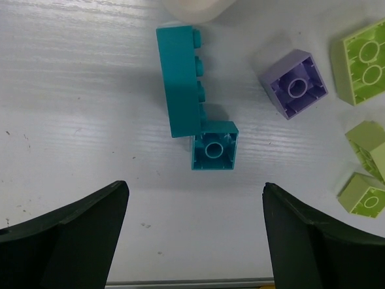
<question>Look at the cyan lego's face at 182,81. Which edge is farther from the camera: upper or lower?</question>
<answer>Lower</answer>
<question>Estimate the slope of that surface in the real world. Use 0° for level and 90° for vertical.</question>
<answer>2°</answer>
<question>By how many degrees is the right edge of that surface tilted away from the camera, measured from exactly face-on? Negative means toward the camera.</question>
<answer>1</answer>
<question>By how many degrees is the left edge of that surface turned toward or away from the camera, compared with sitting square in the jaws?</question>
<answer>Toward by 5°</answer>
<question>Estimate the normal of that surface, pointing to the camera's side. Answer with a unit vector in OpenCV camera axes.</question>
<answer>[0.05, 0.44, -0.90]</answer>
